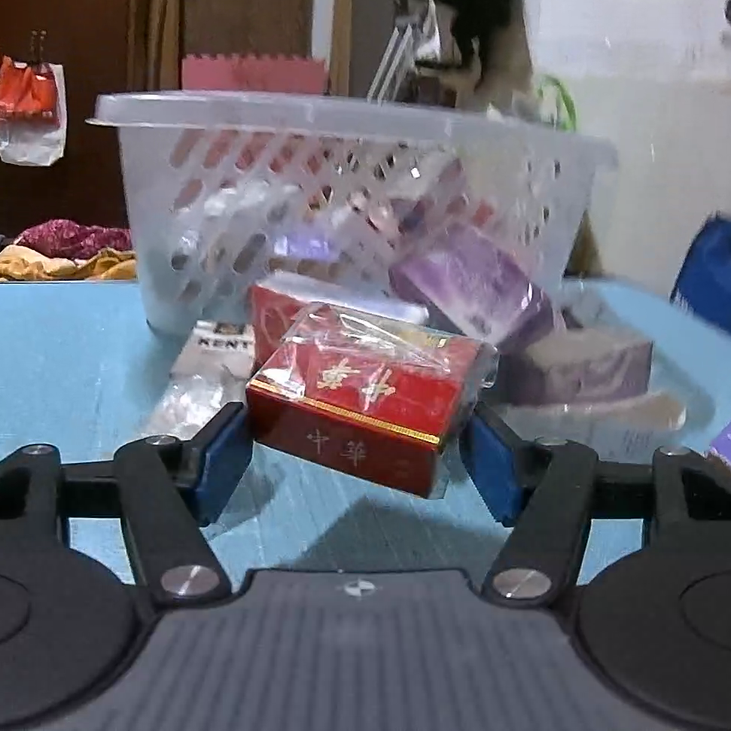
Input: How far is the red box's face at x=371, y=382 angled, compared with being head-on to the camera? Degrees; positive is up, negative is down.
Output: 44
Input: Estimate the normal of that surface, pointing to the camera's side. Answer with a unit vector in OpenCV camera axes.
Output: [-0.05, -0.71, -0.70]
